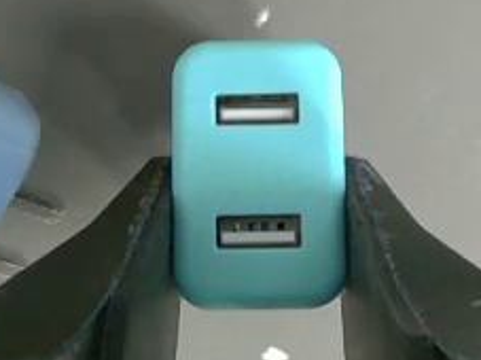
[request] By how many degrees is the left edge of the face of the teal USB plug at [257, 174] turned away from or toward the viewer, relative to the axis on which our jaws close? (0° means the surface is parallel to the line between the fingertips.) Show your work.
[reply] Normal (right, down, forward): [-0.01, 0.00, -1.00]
Line between the fingertips: [1.00, 0.00, -0.04]
Result: 2° toward
